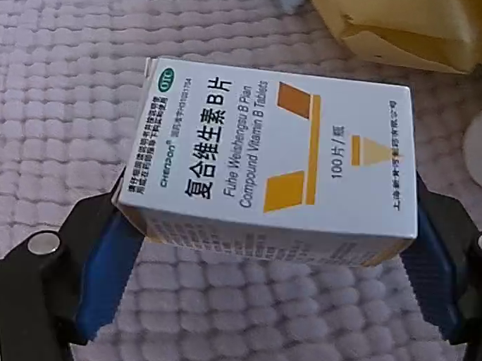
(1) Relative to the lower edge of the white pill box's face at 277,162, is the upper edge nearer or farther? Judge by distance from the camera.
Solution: Farther.
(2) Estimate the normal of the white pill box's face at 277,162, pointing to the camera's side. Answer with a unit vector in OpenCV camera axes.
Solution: x=0.00, y=-0.29, z=-0.96
